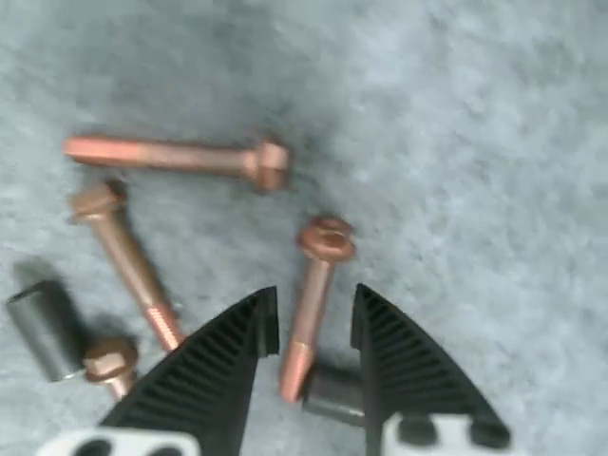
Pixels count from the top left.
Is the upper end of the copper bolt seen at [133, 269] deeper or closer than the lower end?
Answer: closer
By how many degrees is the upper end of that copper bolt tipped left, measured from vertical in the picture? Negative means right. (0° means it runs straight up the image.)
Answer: 30
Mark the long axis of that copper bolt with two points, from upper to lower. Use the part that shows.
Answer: [86, 189] and [178, 346]
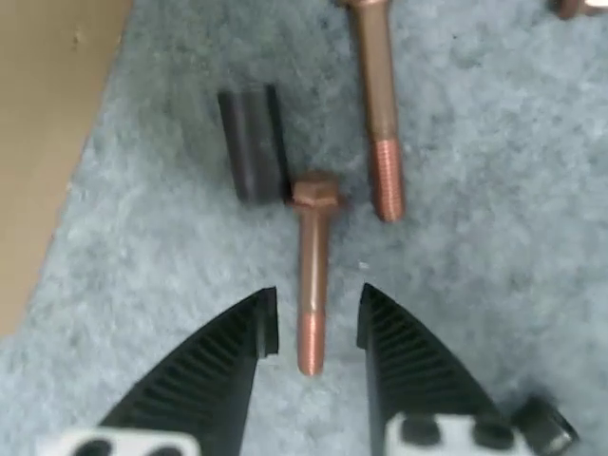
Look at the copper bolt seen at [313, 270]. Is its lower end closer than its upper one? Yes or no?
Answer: no
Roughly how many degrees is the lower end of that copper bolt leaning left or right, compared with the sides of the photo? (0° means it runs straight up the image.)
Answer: 1° left
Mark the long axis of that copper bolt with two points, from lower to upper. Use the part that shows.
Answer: [310, 374] and [315, 171]
